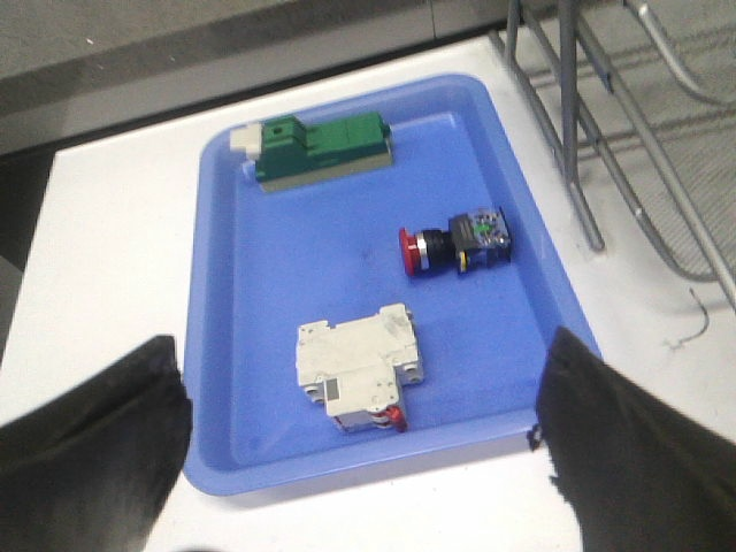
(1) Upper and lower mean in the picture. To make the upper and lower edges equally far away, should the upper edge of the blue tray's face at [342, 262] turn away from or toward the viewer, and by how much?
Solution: Turn it 35° toward the viewer
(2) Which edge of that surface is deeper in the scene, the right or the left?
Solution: Left
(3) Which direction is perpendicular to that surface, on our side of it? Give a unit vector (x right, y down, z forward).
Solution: (-0.21, -0.54, -0.81)
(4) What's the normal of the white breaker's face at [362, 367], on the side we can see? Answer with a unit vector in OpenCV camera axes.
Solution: (-0.20, -0.53, -0.82)
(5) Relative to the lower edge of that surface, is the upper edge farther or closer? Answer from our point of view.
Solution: Farther
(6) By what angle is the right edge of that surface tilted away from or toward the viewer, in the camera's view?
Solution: 13° toward
